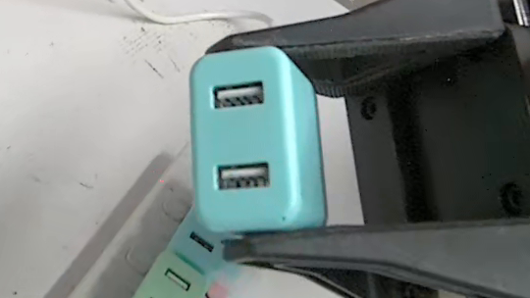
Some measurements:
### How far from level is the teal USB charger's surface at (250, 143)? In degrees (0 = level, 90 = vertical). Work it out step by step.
Normal (right, down, forward): [-0.15, -0.10, -0.98]
Up: [0.40, -0.65, -0.65]
Result: 50°.

